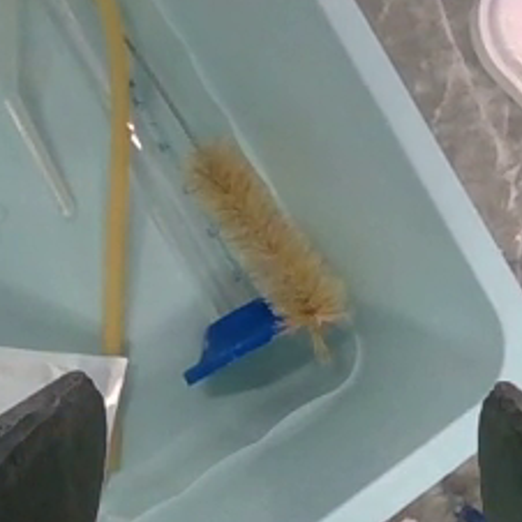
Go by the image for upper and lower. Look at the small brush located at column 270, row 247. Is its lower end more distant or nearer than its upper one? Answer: nearer
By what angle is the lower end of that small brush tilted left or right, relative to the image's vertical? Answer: right by 35 degrees
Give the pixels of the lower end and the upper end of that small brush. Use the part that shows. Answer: column 341, row 347 and column 198, row 146
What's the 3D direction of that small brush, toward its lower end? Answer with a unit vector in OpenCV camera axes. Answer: (0.55, 0.79, -0.28)
